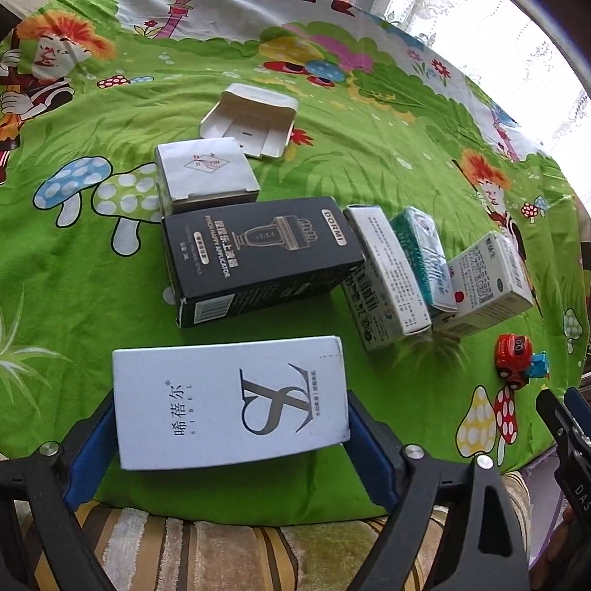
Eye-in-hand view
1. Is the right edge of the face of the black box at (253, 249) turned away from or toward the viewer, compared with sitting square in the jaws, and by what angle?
away by 8 deg
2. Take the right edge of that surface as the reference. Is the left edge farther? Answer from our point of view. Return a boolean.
false
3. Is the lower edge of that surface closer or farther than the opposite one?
closer
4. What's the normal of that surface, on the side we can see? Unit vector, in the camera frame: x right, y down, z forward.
(0.36, -0.34, -0.87)
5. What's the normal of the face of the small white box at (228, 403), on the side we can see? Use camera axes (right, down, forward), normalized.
(0.35, -0.34, -0.87)
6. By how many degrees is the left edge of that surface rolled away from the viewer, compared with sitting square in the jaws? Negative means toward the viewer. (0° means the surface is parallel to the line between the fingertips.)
-7
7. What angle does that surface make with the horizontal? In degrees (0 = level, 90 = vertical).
2 deg
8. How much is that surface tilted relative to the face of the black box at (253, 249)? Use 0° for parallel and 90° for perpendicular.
1 deg
